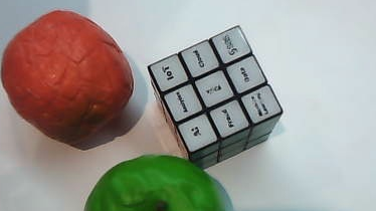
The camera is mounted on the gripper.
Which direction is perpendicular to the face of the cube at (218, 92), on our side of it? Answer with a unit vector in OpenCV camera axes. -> [-0.02, -0.29, -0.96]
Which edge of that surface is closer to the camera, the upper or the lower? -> The lower edge.
